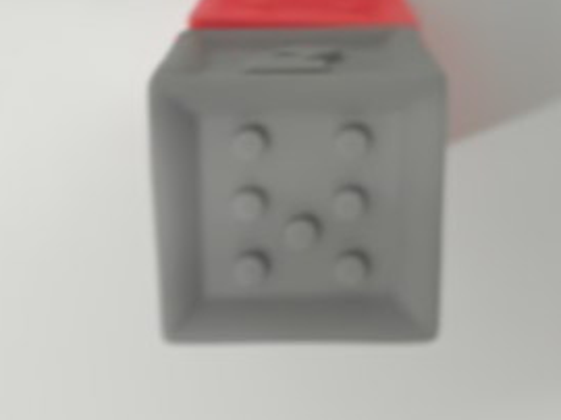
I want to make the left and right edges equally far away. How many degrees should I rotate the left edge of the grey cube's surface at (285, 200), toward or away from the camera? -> 0°
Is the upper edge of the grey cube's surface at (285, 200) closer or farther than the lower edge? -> closer
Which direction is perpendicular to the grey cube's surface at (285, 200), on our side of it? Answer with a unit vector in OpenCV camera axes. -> (-0.01, 0.32, -0.95)
